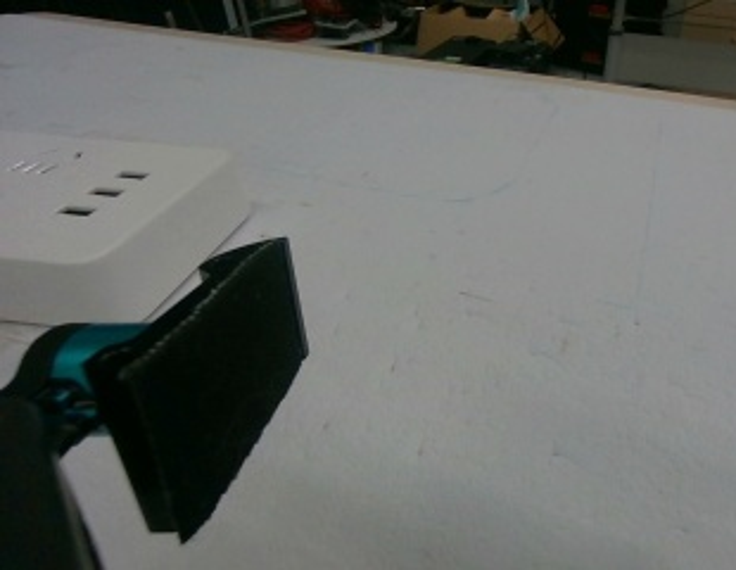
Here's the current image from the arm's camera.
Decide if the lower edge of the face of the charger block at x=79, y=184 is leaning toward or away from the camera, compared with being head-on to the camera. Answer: Toward
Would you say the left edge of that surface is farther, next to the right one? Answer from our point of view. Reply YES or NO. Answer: YES
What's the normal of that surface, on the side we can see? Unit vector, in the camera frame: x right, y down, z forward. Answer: [-0.13, -0.78, -0.62]
